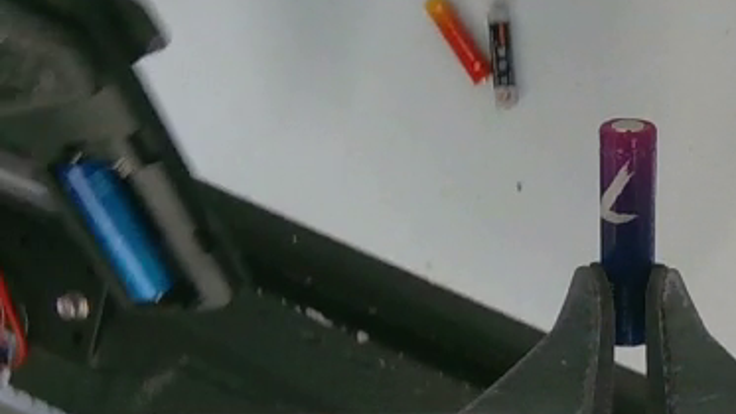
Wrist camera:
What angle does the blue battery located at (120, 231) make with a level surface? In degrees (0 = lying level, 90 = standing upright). 19°
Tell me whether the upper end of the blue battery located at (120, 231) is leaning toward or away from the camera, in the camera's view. Toward the camera
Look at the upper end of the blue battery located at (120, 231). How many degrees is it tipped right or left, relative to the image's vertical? Left by 30°
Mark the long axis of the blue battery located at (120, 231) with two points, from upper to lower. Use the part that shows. (80, 160) and (159, 300)
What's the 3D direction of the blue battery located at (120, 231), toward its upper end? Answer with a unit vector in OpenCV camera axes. (-0.31, -0.85, -0.42)
